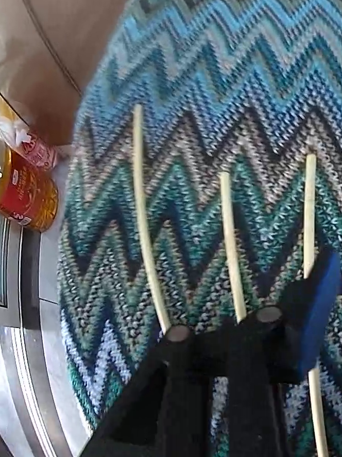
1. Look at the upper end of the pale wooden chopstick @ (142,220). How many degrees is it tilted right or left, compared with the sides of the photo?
7 deg left
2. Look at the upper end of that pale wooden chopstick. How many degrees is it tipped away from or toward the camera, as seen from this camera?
19 deg away
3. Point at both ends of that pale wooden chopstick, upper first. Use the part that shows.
(138,104) and (167,332)
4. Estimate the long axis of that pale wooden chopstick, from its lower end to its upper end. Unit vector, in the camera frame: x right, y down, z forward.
[-0.15, -0.95, 0.26]
